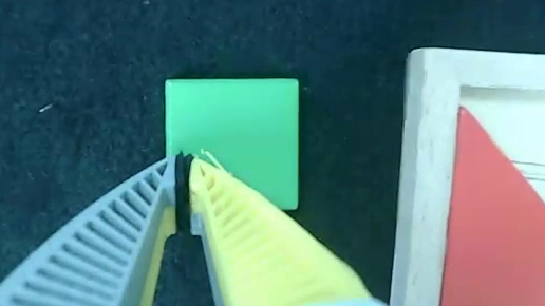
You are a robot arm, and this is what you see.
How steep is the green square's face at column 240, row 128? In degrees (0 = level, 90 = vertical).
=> 4°
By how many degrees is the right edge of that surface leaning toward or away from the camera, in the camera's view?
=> 2° away
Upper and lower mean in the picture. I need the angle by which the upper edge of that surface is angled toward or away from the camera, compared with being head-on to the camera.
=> 9° toward
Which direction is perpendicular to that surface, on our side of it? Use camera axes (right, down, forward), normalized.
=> (0.10, 0.20, -0.98)
